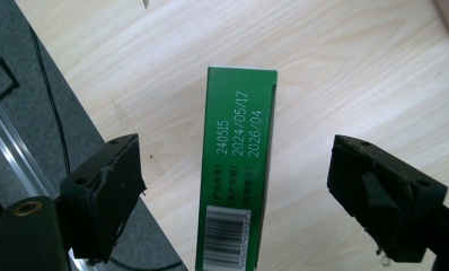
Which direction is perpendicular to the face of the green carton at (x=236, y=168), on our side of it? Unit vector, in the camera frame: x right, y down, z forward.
x=-0.05, y=0.14, z=-0.99
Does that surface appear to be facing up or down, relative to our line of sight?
Down
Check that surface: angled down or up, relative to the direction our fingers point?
Up
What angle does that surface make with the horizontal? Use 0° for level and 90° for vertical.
2 degrees
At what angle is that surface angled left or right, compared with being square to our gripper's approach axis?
6 degrees left
